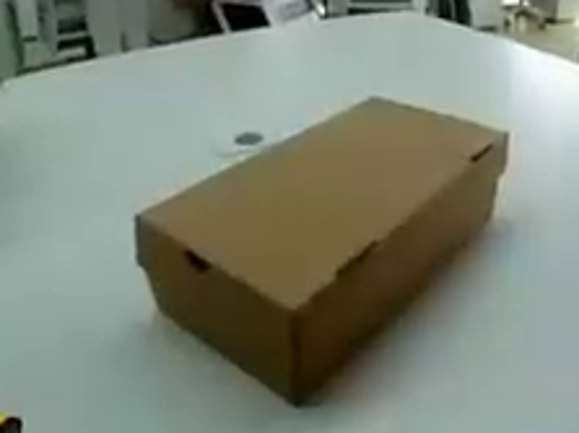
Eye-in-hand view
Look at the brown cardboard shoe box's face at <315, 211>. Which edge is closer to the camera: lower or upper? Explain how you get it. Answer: Normal (right, down, forward): [-0.06, -0.84, -0.54]
Result: Lower.
